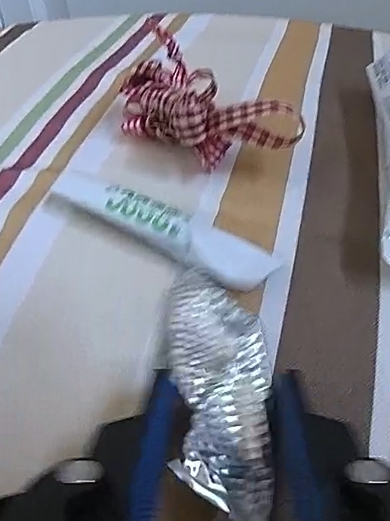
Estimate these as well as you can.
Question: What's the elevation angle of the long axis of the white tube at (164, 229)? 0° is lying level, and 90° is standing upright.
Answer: 2 degrees

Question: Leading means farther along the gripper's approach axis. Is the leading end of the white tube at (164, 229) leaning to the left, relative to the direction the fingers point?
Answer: yes

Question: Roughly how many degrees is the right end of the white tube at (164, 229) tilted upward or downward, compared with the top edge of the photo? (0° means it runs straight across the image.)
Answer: 27 degrees downward

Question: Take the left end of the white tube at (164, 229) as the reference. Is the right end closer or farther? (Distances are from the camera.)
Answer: closer

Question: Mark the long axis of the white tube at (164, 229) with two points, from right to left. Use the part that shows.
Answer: (271, 282) and (57, 175)

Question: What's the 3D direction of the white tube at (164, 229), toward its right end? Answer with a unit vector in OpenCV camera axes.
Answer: x=0.81, y=0.42, z=-0.42

